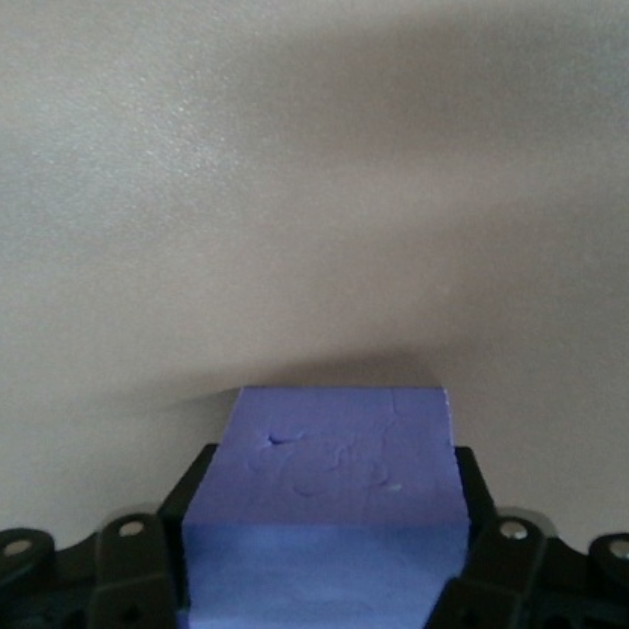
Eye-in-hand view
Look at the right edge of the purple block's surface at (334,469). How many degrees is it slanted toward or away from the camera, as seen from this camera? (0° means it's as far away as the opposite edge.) toward the camera by 2 degrees
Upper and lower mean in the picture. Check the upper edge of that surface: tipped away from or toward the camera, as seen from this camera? away from the camera
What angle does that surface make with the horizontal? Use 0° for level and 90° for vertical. 86 degrees
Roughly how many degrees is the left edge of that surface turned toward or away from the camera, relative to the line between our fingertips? toward the camera by 2 degrees
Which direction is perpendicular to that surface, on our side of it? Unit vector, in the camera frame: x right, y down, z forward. [-0.02, -0.92, -0.39]
